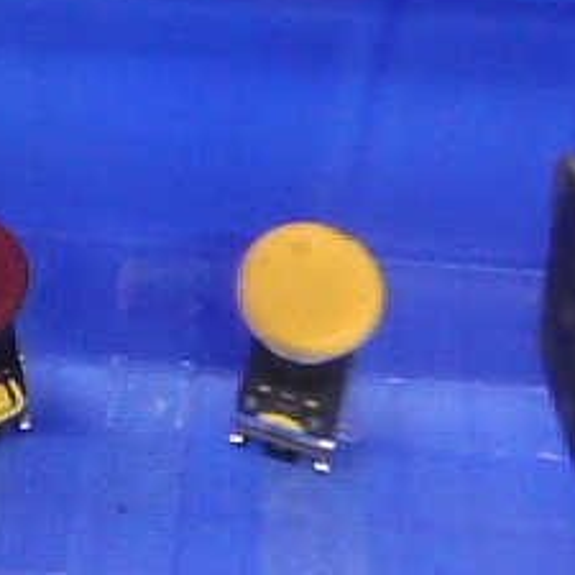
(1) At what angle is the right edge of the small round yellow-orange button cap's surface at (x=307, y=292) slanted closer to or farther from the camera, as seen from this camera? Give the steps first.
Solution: Normal (right, down, forward): [0.04, -0.35, -0.94]
Result: Farther by 3°.
